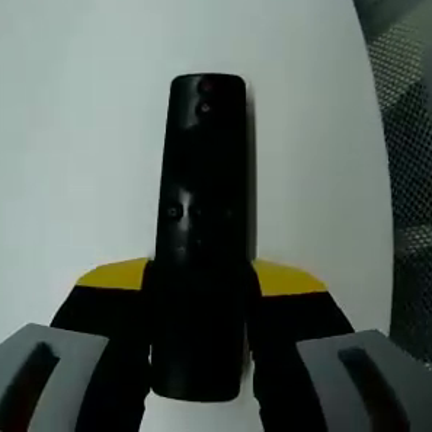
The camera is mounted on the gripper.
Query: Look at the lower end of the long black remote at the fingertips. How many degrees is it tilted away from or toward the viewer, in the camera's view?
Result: toward by 4°
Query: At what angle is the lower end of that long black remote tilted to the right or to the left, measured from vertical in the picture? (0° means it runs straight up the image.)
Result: left by 2°
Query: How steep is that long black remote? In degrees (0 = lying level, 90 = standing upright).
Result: 1°
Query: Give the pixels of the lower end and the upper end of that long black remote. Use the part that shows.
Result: column 195, row 400 and column 206, row 75
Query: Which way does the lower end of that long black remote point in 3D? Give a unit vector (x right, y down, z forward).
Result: (-0.02, 0.99, -0.13)
